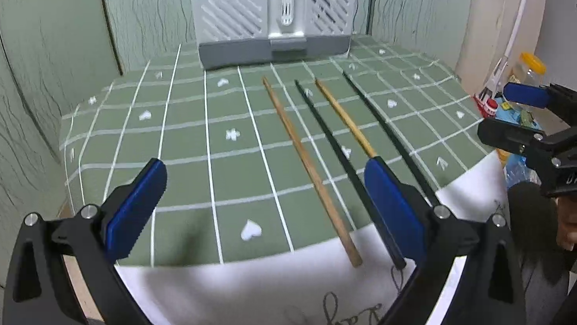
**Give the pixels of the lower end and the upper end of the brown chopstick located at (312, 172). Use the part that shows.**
(359, 266) and (263, 77)

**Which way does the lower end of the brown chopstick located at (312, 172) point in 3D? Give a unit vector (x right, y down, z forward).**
[0.33, 0.75, -0.58]

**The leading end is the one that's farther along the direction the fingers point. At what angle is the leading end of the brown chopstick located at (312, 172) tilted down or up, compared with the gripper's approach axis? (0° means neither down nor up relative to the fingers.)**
up by 19 deg

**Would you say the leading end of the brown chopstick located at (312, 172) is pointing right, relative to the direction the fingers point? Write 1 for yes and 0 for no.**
0

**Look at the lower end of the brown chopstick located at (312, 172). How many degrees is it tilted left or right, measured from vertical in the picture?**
right by 27 deg

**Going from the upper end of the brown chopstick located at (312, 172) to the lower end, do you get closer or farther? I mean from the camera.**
closer

